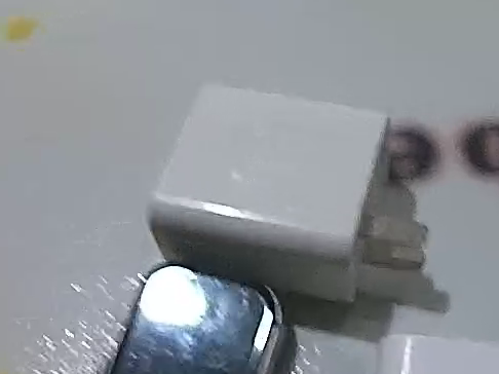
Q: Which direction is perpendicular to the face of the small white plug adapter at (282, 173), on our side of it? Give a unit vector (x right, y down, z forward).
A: (-0.14, -0.56, -0.81)
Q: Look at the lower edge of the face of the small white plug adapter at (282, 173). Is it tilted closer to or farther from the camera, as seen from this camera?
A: closer to the camera
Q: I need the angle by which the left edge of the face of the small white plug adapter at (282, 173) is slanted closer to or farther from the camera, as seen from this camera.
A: farther from the camera by 7°
